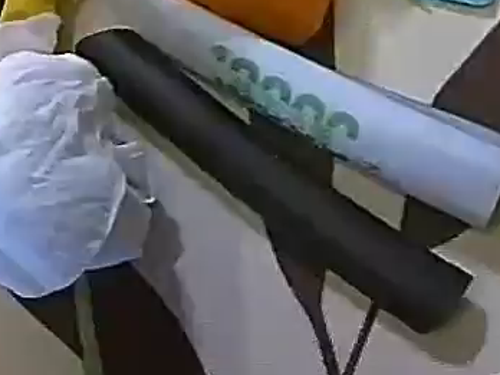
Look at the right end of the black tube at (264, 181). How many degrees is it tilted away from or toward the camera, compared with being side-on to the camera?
17° toward
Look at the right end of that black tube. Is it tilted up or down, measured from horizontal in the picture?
down
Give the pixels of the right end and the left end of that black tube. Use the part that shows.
(452, 315) and (89, 30)
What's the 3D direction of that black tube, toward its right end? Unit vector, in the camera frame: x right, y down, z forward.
x=0.73, y=0.62, z=-0.28
